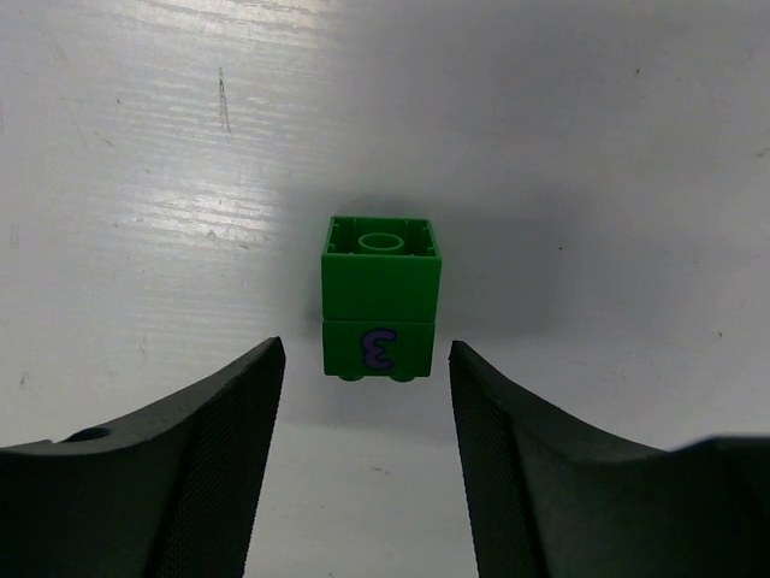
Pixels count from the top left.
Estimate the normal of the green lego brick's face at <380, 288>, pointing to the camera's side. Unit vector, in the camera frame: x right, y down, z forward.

[0.01, 0.45, -0.89]

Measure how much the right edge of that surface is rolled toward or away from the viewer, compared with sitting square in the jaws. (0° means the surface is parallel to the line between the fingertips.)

away by 1 degree

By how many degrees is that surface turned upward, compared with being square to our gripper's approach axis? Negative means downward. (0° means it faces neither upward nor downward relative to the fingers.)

23

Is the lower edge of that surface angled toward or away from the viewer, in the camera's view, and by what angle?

away by 27 degrees

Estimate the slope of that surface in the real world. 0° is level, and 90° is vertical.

0 degrees

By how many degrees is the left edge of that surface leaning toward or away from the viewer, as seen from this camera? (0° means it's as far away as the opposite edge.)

0 degrees

